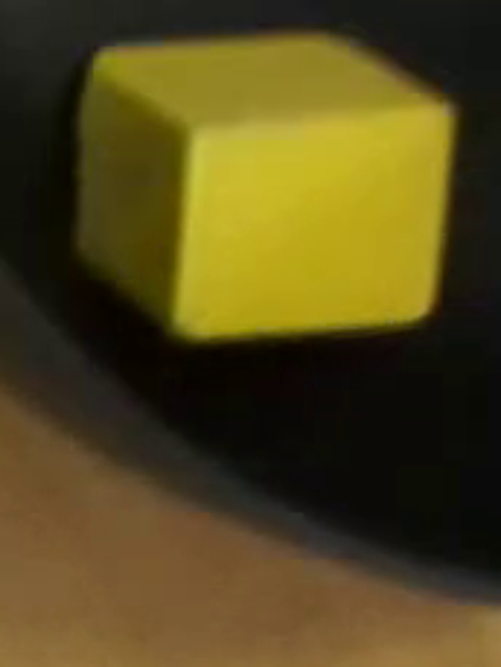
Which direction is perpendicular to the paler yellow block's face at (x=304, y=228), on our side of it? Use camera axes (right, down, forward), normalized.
(0.54, 0.00, -0.84)
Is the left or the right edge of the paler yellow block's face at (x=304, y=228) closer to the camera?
The left edge
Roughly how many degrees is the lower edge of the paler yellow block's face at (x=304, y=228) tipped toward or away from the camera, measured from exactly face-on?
2 degrees toward the camera
